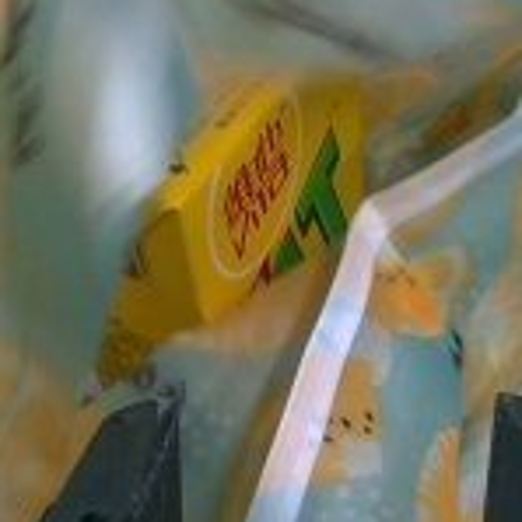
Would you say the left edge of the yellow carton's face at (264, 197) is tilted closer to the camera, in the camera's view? yes
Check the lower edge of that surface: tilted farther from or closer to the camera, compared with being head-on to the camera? farther
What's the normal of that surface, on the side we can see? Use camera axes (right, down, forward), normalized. x=0.85, y=0.26, z=-0.45
